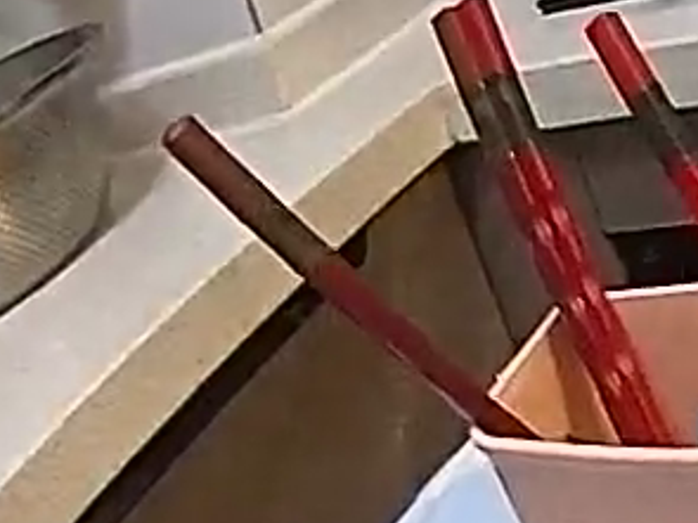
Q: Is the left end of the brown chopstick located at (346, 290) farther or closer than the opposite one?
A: closer
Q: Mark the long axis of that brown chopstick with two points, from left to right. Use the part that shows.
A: (170, 123) and (531, 451)
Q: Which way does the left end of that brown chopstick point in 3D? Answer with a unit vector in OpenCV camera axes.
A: x=-0.72, y=-0.62, z=-0.32
